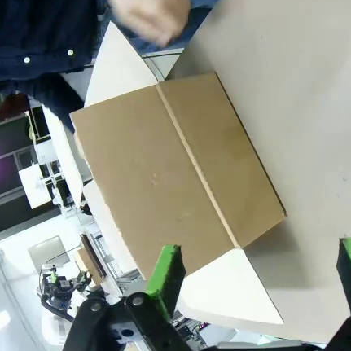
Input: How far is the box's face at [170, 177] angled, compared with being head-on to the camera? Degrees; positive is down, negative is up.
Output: -9
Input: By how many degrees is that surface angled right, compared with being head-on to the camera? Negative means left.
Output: 8
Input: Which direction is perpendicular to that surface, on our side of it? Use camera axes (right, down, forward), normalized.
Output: x=0.16, y=-0.17, z=-0.97
